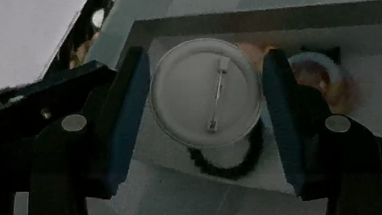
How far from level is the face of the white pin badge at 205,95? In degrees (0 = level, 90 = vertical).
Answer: 31 degrees
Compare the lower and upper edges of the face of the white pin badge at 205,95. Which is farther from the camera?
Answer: the upper edge
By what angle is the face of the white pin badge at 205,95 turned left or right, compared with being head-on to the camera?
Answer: 1 degree left
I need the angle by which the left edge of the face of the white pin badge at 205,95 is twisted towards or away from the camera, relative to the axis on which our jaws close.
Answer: 1 degree away from the camera
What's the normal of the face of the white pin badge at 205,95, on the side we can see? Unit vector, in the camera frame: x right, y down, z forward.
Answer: (-0.05, -0.20, -0.98)
